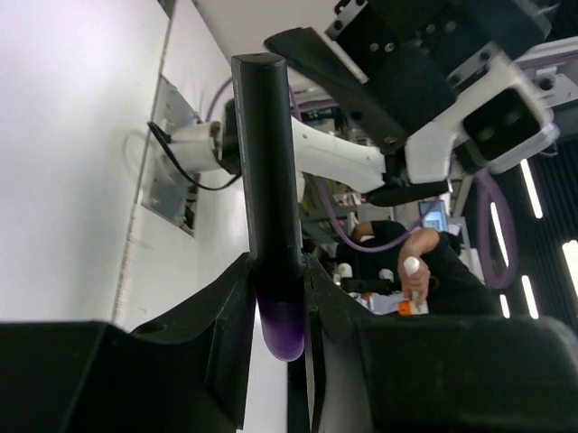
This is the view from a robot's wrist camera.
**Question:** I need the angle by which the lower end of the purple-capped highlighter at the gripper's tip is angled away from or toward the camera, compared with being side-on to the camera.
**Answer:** 26 degrees away from the camera

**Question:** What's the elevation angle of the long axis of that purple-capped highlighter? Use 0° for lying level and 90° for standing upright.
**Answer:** 8 degrees

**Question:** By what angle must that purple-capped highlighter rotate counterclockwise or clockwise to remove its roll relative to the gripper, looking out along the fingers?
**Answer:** turn it 4 degrees clockwise

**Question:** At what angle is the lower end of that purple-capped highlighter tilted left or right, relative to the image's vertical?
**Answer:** 5 degrees right

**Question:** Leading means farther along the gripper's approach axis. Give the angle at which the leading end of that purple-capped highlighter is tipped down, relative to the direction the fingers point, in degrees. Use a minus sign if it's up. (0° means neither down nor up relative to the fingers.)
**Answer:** -64

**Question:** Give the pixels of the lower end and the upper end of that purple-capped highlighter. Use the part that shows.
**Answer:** column 286, row 361 and column 257, row 53

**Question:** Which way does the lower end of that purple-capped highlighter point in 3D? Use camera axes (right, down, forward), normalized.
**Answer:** [0.07, 0.92, 0.40]

